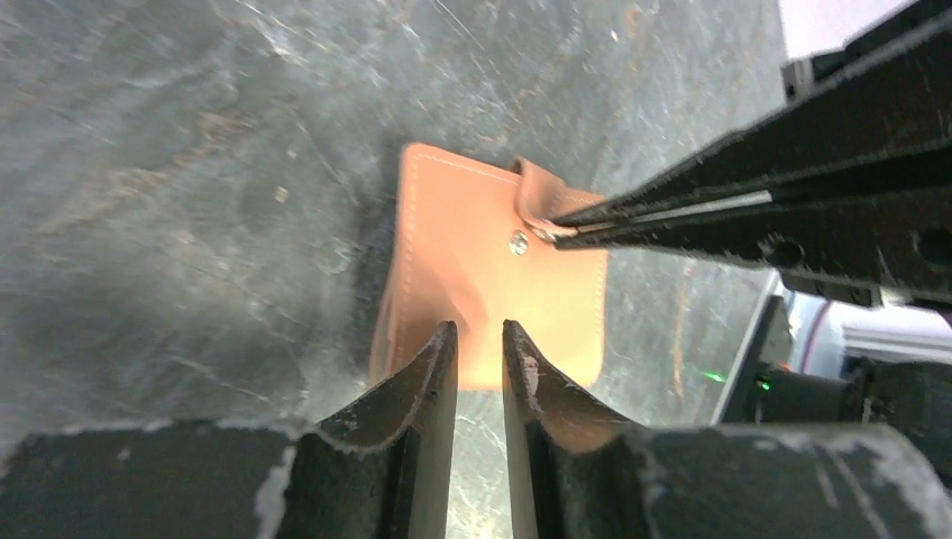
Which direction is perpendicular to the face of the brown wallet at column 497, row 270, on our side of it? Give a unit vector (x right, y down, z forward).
(0.63, 0.03, -0.78)
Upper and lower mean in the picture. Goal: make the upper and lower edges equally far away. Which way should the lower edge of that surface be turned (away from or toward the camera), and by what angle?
Turn it toward the camera by 2°.
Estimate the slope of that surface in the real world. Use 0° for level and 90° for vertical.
4°.
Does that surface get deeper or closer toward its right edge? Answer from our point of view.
Deeper.
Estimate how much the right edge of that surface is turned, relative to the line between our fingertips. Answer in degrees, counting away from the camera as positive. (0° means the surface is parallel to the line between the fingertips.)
39
